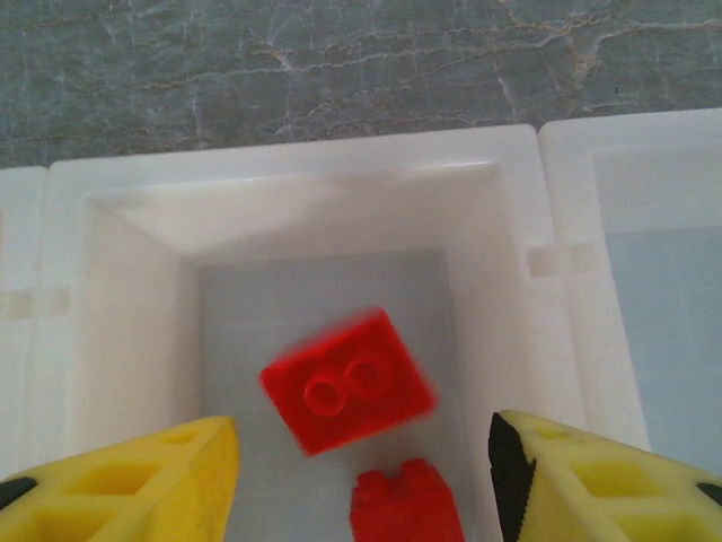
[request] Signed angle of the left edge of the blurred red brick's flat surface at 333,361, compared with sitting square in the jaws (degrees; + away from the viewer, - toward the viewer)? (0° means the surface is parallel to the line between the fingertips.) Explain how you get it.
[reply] Normal (right, down, forward): (-0.04, -0.22, -0.98)
Line between the fingertips: (1.00, -0.02, -0.01)
Result: 2
